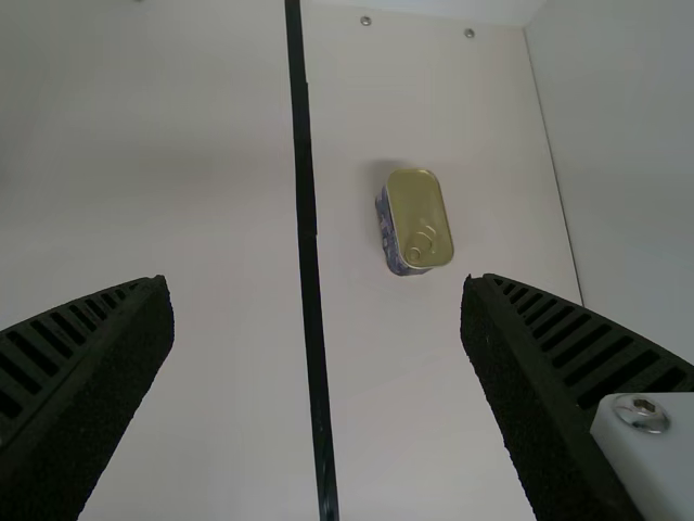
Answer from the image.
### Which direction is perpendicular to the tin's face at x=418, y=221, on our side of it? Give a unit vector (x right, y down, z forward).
(0.17, -0.22, -0.96)

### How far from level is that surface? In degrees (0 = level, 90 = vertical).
4°

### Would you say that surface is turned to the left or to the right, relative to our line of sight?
right

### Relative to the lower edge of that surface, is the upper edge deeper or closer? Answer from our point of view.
deeper

